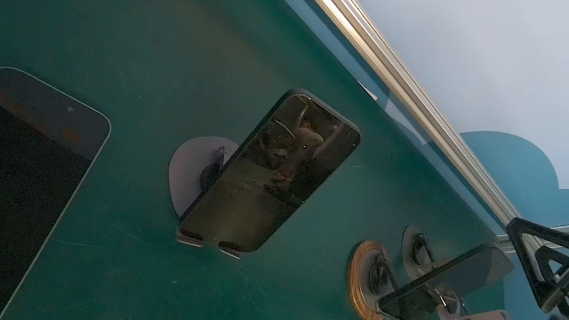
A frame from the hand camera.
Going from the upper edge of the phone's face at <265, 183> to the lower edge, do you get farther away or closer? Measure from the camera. Farther away.
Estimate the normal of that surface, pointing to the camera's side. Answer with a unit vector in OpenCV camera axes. x=0.06, y=0.63, z=-0.77
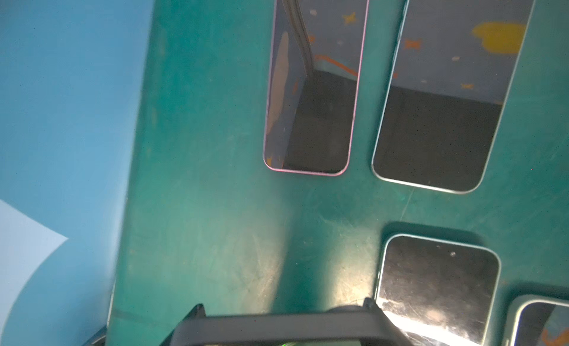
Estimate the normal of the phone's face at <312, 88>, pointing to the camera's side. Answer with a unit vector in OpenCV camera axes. x=-0.21, y=-0.04, z=-0.98
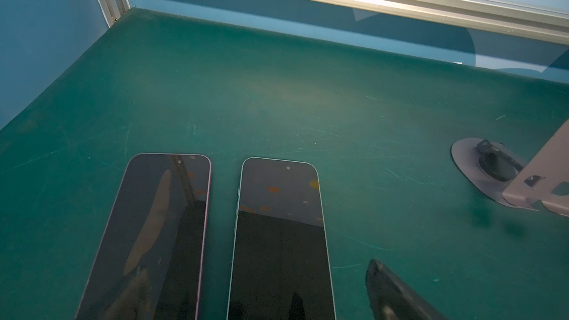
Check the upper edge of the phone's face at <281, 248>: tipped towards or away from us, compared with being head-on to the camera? Away.
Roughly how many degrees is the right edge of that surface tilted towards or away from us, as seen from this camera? Away by 13 degrees.
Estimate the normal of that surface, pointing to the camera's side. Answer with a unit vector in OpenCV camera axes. x=0.22, y=-0.55, z=-0.80
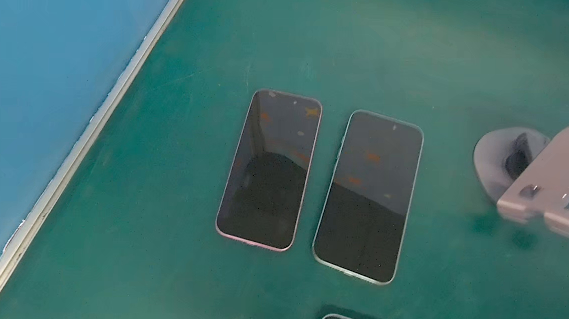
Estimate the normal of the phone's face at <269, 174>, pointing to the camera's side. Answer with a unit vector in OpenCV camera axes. x=0.07, y=-0.41, z=-0.91
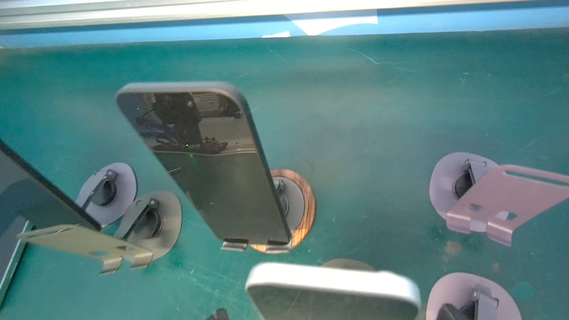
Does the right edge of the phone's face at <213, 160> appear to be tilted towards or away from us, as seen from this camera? Towards.
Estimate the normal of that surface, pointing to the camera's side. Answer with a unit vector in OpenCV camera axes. x=-0.18, y=0.67, z=-0.72
